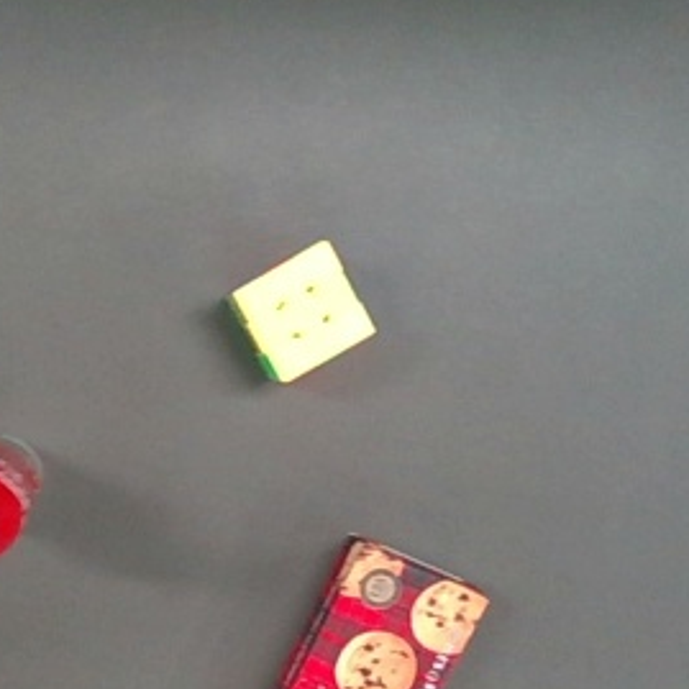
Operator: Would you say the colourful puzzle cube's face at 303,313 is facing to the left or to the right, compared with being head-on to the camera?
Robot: To the right
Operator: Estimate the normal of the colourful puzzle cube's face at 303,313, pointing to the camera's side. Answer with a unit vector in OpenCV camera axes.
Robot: (0.19, 0.00, -0.98)
